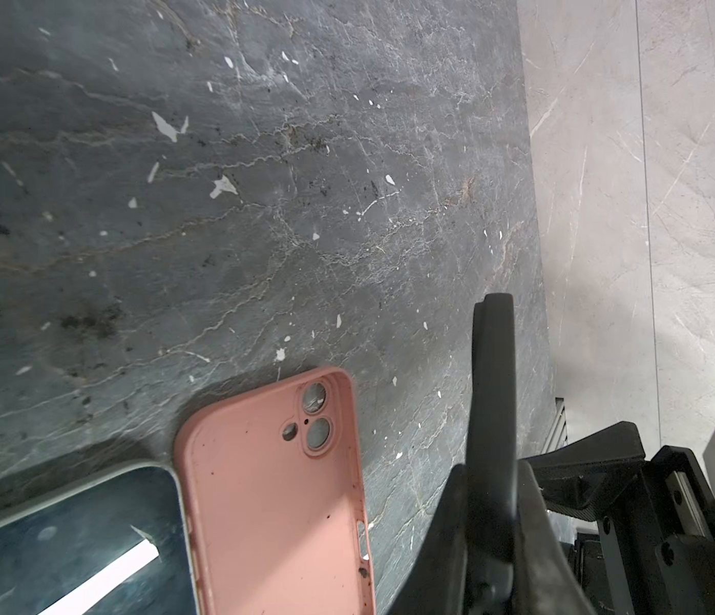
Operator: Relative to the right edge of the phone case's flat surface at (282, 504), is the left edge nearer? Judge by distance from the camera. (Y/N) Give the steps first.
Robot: Normal (right, down, forward): (0.71, -0.02, -0.71)
Result: Y
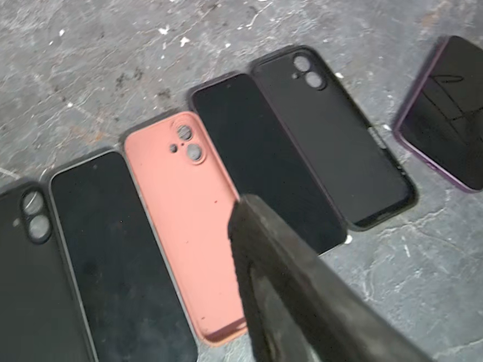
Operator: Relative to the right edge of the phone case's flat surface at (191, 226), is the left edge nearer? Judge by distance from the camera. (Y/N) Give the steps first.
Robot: Normal (right, down, forward): (0.32, -0.20, -0.93)
Result: Y
